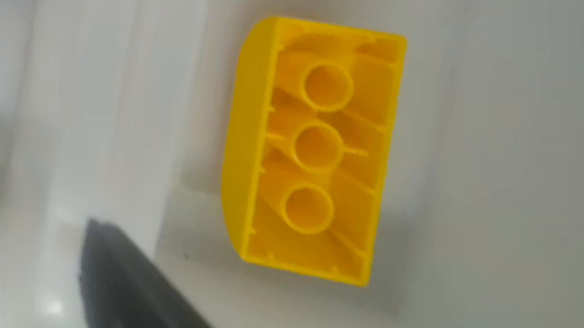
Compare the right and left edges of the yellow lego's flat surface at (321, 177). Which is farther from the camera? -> Right.
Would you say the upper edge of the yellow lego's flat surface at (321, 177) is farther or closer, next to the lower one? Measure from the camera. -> Closer.
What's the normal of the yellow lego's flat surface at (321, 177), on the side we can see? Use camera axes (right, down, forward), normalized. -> x=0.36, y=0.30, z=-0.89
